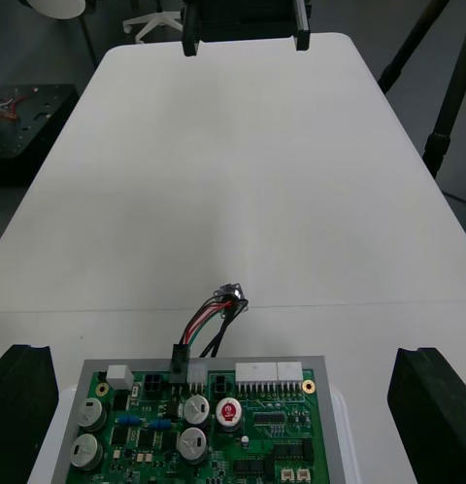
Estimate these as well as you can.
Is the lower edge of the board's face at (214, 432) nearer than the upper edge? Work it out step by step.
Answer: Normal (right, down, forward): (-0.05, -0.58, -0.81)
Result: Yes.
